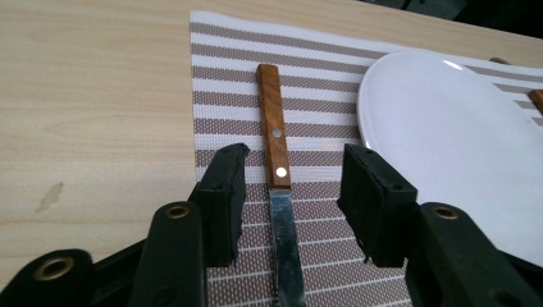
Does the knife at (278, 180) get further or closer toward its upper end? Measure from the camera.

further

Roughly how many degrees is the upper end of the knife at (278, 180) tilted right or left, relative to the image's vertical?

left by 6 degrees

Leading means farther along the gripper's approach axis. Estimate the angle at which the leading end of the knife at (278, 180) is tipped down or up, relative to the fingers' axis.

up by 47 degrees

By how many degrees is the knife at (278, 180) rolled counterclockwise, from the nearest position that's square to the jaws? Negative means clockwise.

7

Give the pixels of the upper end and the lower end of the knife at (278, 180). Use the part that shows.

(265, 64) and (291, 306)

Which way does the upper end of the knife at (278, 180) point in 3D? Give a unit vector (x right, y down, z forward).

(-0.09, -0.90, 0.43)

